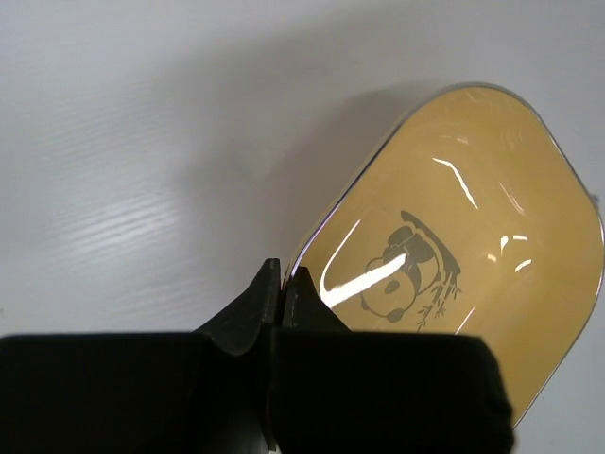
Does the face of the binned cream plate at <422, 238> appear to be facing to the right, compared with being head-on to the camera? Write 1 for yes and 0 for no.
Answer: 1
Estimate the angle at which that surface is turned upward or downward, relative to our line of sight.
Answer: 10 deg down
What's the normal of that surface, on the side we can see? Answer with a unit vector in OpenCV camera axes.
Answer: x=0.26, y=0.11, z=-0.96
